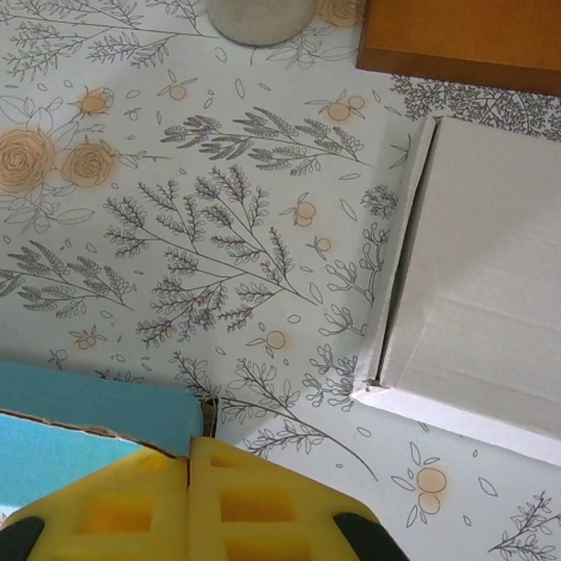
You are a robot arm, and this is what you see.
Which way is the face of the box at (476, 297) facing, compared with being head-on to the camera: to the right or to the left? To the right
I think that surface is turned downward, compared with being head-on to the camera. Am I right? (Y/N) N
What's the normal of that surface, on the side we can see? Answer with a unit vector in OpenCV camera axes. [0.12, -0.22, -0.97]
